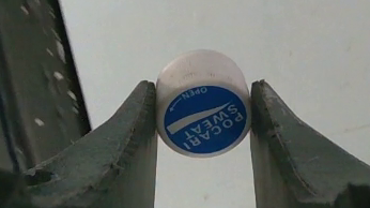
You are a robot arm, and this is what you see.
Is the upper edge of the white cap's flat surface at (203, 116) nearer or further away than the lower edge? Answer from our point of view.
nearer
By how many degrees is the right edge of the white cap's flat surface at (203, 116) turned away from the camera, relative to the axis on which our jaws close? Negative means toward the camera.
4
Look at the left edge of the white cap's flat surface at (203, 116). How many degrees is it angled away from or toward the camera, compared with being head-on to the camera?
4 degrees toward the camera
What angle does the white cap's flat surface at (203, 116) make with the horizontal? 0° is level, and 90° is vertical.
24 degrees
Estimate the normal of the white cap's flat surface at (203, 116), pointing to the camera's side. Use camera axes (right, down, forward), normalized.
(0.03, 0.53, -0.85)
